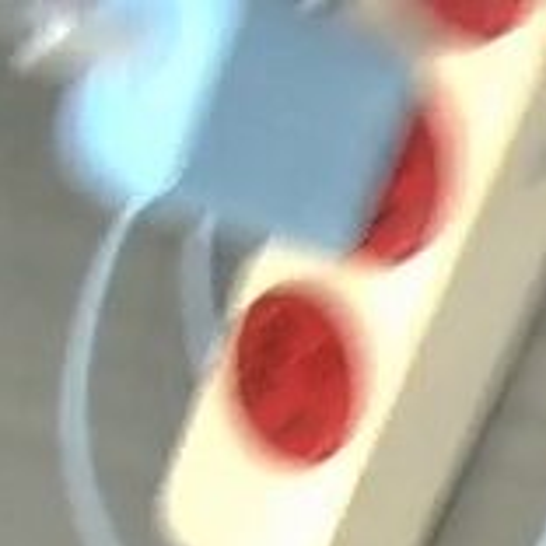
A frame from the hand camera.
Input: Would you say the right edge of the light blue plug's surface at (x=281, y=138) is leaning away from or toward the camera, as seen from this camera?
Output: Away from the camera.
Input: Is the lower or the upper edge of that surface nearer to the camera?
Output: The upper edge.
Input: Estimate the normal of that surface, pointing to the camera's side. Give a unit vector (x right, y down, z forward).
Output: [0.55, 0.37, -0.75]
